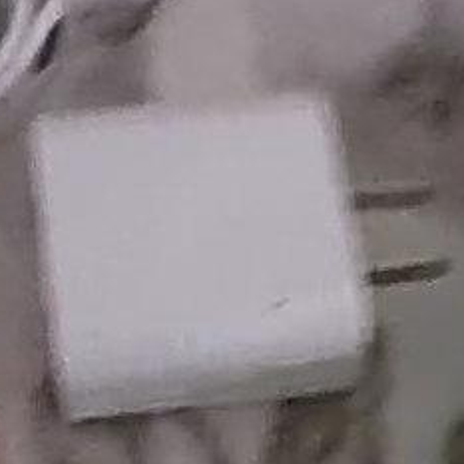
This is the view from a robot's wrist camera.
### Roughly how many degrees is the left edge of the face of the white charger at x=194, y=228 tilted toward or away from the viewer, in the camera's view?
Toward by 1°

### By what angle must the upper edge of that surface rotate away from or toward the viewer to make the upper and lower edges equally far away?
Turn it toward the viewer by 27°

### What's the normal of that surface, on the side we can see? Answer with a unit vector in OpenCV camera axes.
x=0.04, y=-0.45, z=-0.89

